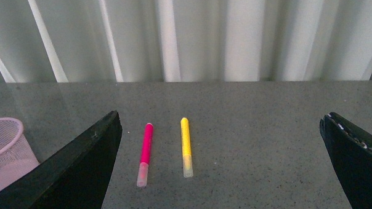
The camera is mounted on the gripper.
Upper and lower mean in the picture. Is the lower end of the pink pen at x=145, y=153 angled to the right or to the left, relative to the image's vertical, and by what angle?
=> 8° to the left.
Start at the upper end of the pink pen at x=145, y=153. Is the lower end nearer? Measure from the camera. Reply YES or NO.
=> YES
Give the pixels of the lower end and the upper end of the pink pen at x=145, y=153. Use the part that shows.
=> x=141, y=187 and x=149, y=123
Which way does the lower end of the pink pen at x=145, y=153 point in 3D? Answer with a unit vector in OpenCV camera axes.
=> [0.03, 0.64, -0.77]
